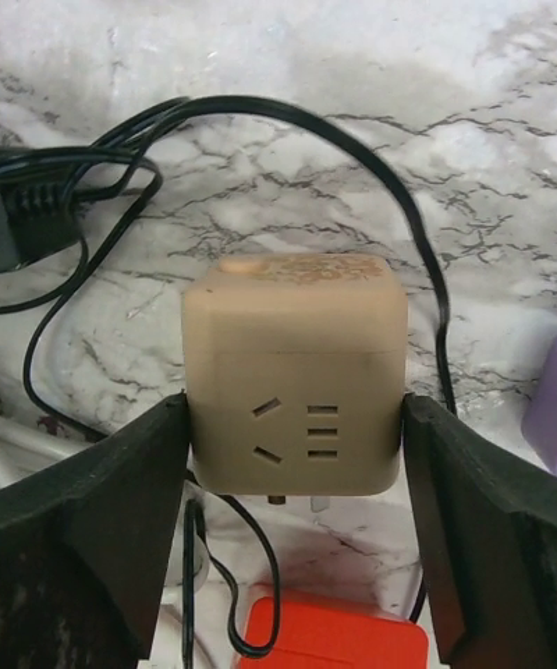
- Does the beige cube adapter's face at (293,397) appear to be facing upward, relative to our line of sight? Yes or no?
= no
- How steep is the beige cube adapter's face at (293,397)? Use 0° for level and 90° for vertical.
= 1°
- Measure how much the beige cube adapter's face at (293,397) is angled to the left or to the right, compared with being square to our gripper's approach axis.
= right by 1°
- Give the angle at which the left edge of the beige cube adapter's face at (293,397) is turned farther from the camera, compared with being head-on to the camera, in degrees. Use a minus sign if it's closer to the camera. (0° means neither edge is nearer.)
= 3
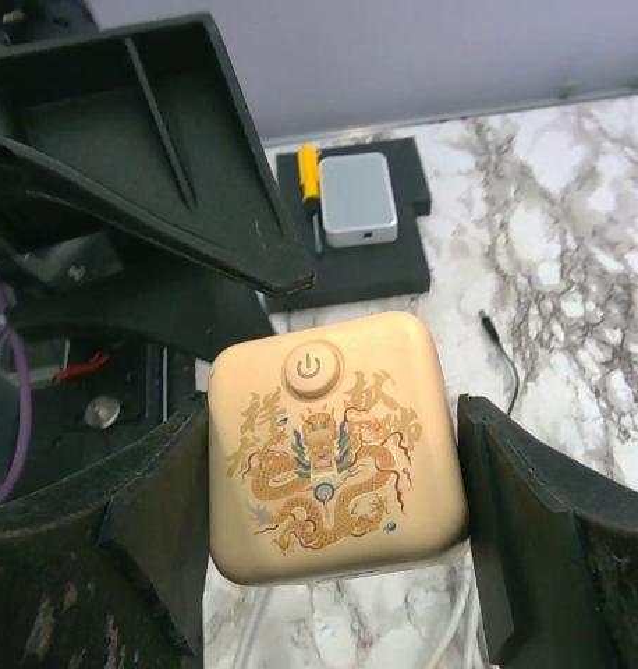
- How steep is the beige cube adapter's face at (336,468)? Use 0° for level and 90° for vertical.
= 12°
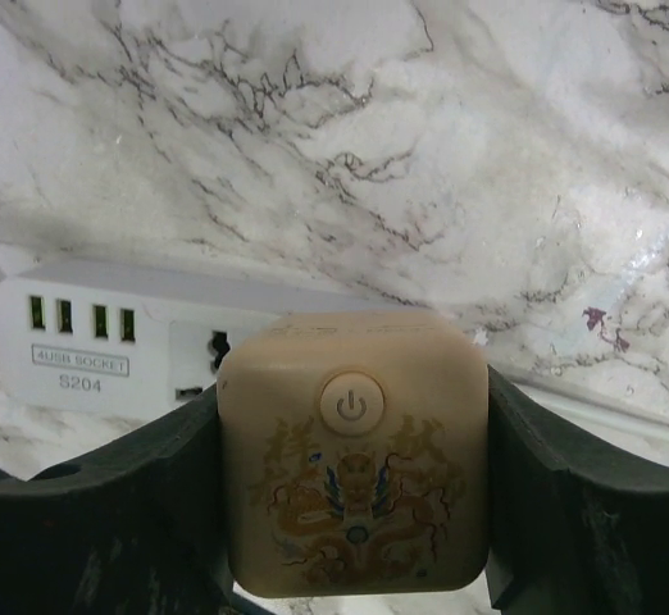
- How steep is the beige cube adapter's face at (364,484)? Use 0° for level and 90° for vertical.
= 19°
